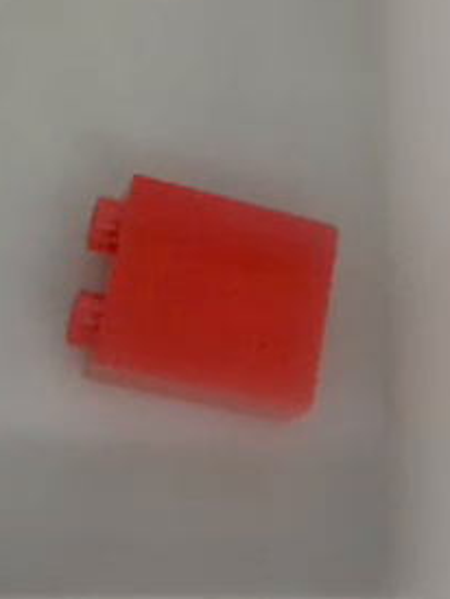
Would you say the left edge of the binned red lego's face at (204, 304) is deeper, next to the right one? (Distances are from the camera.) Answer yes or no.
No
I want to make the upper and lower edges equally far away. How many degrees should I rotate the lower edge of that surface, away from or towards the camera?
Turn it 10 deg away from the camera
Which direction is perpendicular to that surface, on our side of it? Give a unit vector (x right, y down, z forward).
[0.18, -0.17, -0.97]
